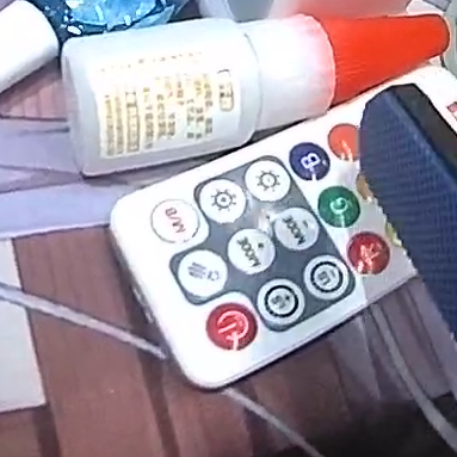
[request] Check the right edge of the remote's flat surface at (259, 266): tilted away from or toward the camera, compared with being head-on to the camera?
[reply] away
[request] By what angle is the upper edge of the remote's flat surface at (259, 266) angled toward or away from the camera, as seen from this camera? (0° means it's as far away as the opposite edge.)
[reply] 20 degrees away
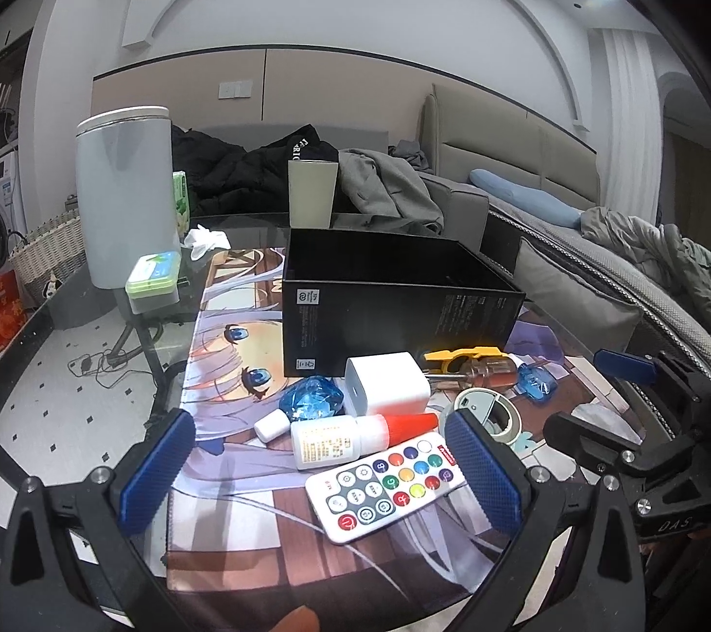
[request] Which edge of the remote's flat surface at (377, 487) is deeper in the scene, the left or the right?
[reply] right
